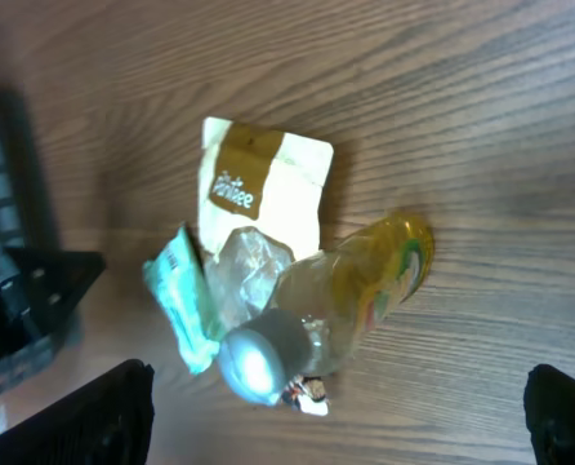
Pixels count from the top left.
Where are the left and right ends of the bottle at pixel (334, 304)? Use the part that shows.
(230, 385) and (430, 228)
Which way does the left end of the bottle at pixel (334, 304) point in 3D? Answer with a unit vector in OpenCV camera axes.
[-0.65, 0.31, -0.69]
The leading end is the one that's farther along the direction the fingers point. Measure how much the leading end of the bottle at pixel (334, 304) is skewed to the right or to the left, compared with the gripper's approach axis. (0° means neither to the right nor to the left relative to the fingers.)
33 deg right
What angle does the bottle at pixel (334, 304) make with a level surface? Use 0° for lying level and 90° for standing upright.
82 deg
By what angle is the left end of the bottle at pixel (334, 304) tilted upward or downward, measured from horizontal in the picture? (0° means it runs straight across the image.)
38 deg down
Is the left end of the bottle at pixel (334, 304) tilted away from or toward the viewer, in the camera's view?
Toward
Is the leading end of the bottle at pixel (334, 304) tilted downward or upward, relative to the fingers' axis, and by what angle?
3 deg down
